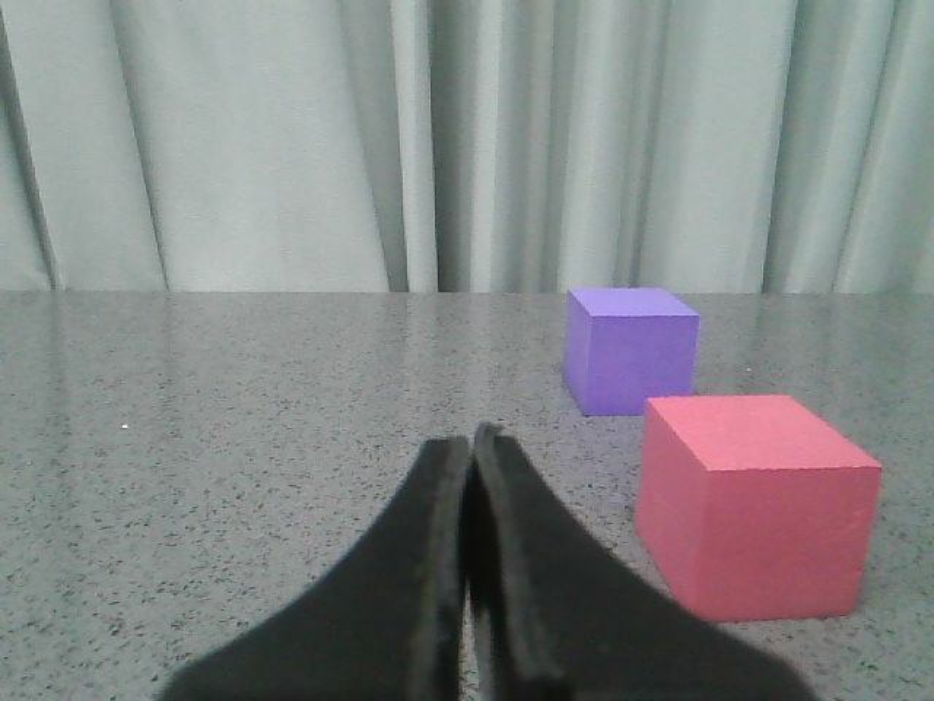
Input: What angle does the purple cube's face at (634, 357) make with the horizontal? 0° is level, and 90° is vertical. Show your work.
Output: Normal (right, down, forward): (0.06, 0.33, -0.94)
Up: (0.02, -0.94, -0.33)
Result: 90 deg
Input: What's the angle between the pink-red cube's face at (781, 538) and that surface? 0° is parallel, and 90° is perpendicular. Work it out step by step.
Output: Normal (right, down, forward): (0.07, 0.34, -0.94)
Other normal: (0.06, 0.33, -0.94)
Result: 1 deg
